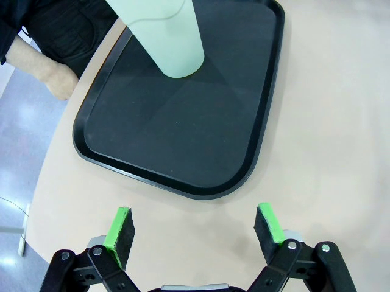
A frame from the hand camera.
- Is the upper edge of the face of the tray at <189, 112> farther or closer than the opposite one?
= farther
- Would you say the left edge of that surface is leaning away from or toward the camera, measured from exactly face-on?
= away
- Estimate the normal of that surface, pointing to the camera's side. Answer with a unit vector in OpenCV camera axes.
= (-0.23, -0.31, -0.92)
